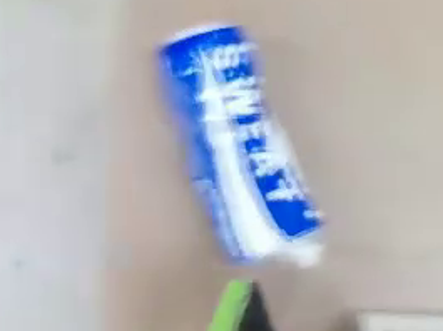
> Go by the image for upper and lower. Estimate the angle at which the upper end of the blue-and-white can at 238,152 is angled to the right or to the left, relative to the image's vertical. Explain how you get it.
Ends: upper 195,29; lower 285,274
Result: Left by 20°.
